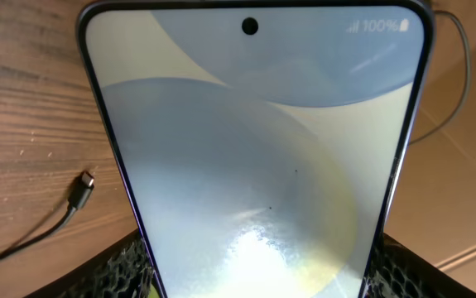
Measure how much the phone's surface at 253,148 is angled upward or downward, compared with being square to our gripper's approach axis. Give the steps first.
Normal (right, down, forward): [-0.11, 0.46, -0.88]
Fingers: [0.10, -0.44, 0.89]
Result: 2 degrees downward
